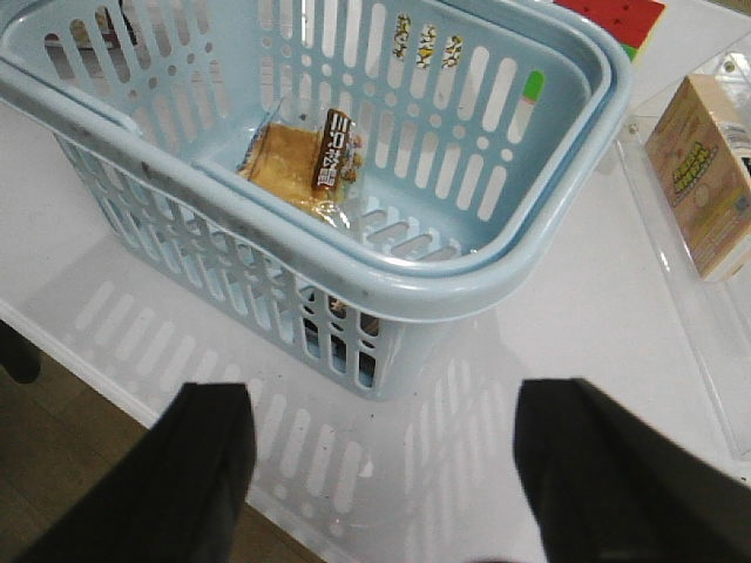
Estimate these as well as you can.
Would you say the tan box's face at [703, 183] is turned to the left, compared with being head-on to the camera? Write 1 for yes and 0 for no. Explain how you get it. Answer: Normal (right, down, forward): (-0.99, -0.04, -0.09)
Result: 1
